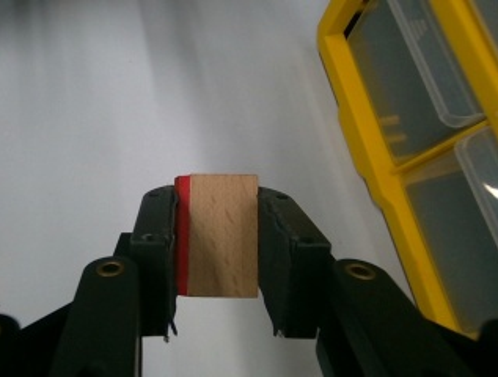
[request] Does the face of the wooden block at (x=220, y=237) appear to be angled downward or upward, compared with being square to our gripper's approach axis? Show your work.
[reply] Normal (right, down, forward): [0.15, -0.11, -0.98]
Fingers: [-0.19, -0.31, 0.93]
Result: Up
